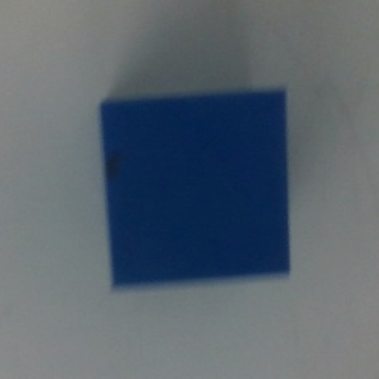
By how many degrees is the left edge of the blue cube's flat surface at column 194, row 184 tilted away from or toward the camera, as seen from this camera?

5 degrees toward.

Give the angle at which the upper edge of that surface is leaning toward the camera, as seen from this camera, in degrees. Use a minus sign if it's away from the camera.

5

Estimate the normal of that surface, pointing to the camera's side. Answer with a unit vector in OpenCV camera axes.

[0.09, 0.09, -0.99]

